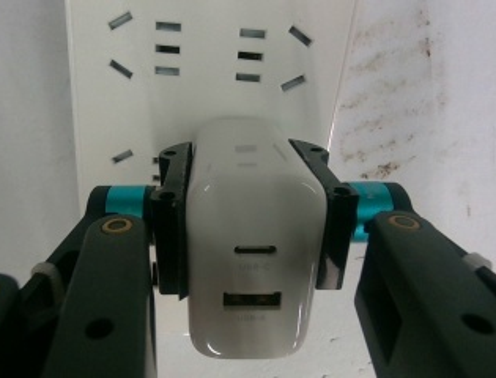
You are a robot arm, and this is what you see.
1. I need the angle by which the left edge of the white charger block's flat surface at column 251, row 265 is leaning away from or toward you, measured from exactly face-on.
6 degrees toward.
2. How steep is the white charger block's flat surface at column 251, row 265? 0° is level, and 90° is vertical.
2 degrees.
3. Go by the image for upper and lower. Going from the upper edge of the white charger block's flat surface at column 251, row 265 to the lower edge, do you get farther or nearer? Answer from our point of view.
Farther.
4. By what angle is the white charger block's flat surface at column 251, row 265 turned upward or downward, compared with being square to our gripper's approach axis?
2 degrees down.
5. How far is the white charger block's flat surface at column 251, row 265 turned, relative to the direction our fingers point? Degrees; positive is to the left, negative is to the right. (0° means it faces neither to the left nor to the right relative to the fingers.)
1
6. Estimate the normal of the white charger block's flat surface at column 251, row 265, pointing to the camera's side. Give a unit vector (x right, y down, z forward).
[0.09, 0.34, -0.94]
